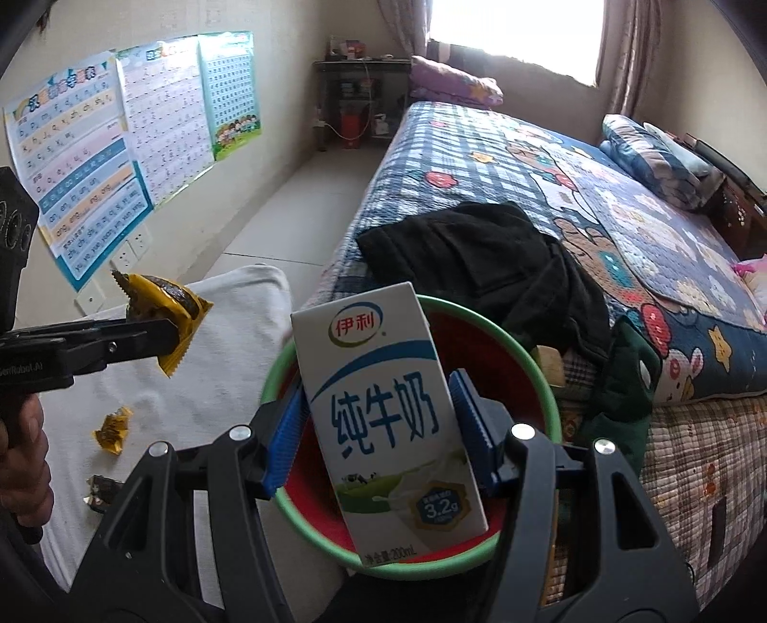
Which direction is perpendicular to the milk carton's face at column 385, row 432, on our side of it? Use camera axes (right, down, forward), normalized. x=-0.03, y=-0.32, z=-0.95
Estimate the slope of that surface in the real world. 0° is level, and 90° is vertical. 21°.
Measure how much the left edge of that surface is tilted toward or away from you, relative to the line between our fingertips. Away by 2°.
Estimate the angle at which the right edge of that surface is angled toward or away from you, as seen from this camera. Toward by 1°.
